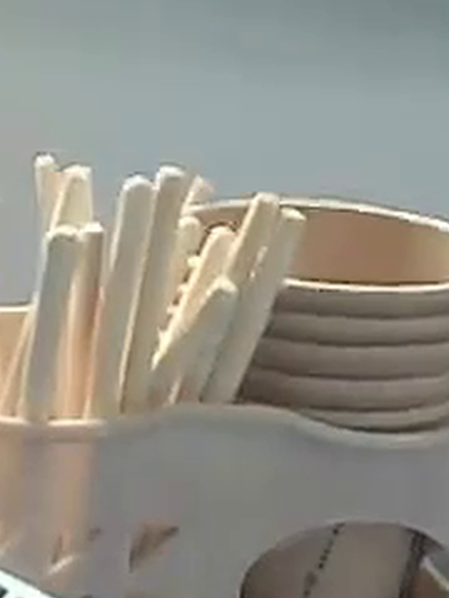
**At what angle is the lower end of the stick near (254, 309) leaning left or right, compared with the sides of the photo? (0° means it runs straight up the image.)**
23 degrees left

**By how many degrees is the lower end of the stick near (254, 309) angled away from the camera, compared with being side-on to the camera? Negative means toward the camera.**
12

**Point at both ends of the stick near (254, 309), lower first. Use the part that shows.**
(213, 404) and (297, 211)

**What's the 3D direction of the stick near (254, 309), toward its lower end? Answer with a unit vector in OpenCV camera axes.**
x=-0.37, y=0.91, z=0.21

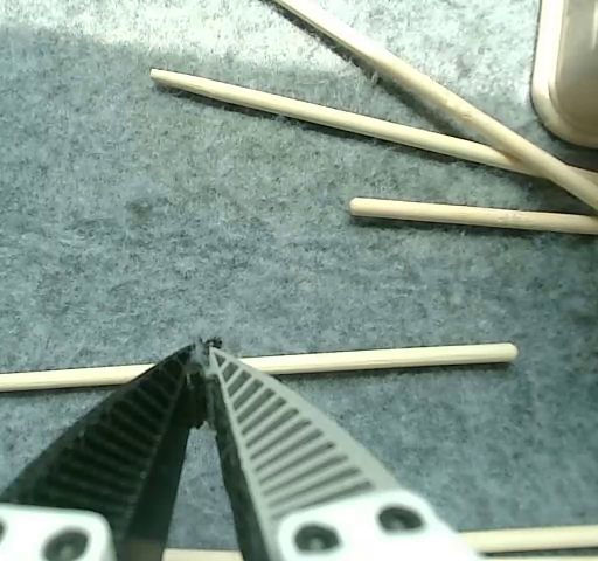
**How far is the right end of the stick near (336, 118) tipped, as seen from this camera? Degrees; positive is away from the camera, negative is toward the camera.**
-1

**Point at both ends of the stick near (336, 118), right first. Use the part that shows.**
(540, 167) and (150, 73)

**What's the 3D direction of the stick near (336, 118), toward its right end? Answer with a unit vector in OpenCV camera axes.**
x=0.96, y=0.28, z=0.01

